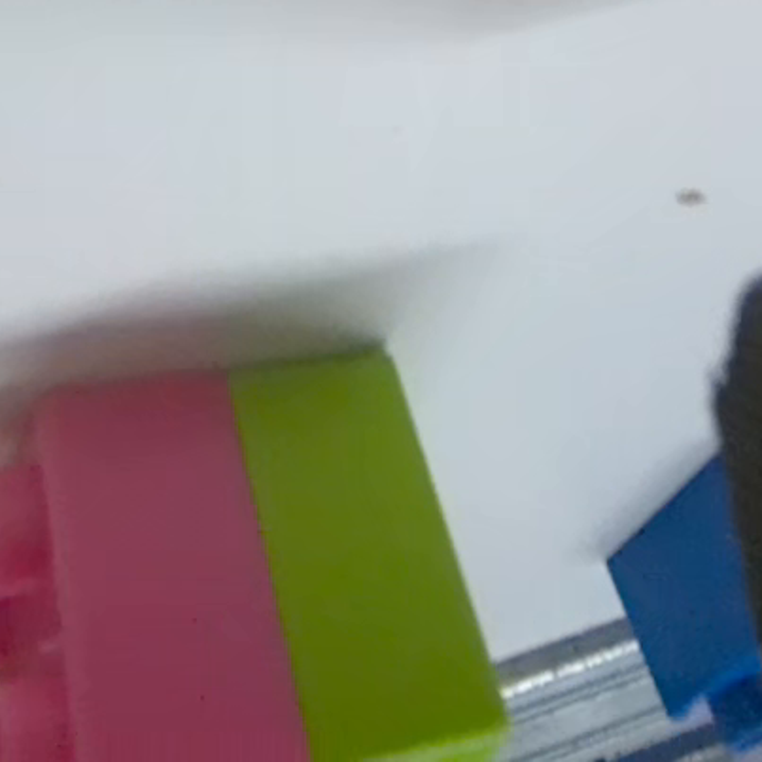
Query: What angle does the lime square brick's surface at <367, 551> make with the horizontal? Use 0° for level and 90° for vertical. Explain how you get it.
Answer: Normal (right, down, forward): [0.33, -0.43, -0.84]
Up: [0.31, 0.88, -0.36]
Result: 88°
